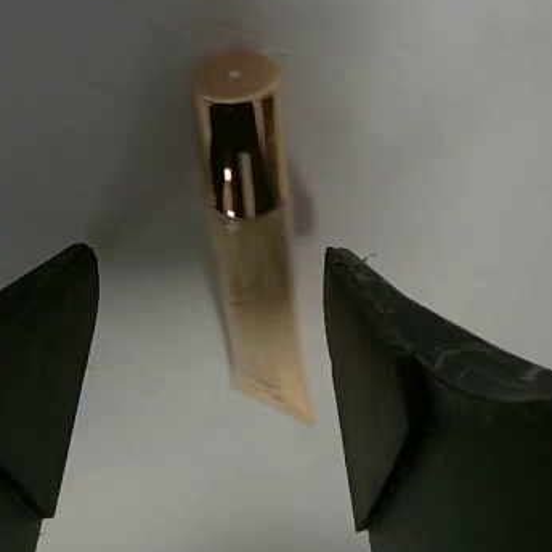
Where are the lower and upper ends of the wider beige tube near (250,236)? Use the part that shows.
(268,428) and (232,51)
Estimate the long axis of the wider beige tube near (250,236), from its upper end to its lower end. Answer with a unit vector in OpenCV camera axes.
(0.03, 0.62, 0.78)
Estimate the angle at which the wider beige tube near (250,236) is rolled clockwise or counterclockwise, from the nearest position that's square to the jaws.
5° counterclockwise
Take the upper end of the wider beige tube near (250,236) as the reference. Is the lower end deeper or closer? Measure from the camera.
deeper
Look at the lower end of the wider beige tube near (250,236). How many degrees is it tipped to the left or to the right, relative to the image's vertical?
5° to the right
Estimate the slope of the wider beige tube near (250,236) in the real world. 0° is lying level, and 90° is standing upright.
0°
